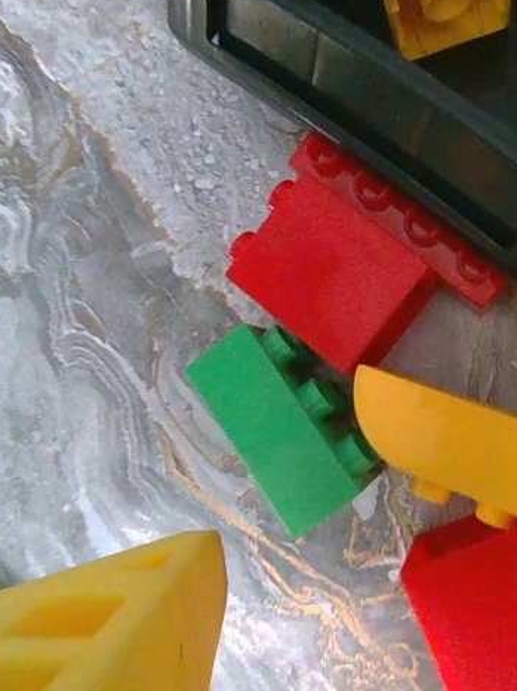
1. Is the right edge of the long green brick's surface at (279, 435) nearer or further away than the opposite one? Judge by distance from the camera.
nearer
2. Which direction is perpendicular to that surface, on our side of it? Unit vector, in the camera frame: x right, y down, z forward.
[-0.37, -0.07, -0.93]
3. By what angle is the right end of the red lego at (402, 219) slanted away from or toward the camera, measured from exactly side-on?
toward by 14 deg
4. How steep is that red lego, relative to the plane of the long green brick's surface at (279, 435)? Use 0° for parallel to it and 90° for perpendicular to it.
3 deg
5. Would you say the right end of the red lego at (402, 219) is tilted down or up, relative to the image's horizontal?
down
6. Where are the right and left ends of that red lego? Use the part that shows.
(497, 296) and (304, 140)
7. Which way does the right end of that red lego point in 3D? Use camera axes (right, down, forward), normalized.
[0.71, 0.65, -0.28]
